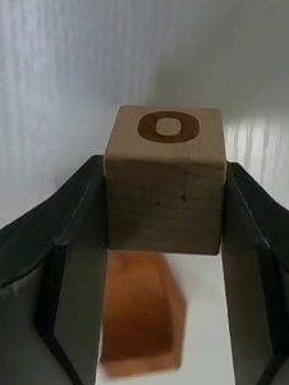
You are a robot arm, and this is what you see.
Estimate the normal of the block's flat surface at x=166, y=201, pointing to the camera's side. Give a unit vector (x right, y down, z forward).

(-0.17, 0.55, -0.82)

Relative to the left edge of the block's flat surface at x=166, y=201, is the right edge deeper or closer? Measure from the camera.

closer

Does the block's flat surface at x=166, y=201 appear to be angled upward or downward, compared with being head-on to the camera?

down

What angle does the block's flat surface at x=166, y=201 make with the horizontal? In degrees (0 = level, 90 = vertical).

2°

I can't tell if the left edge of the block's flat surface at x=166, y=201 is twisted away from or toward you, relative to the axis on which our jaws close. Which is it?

away

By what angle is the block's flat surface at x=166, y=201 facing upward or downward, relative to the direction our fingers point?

26° up

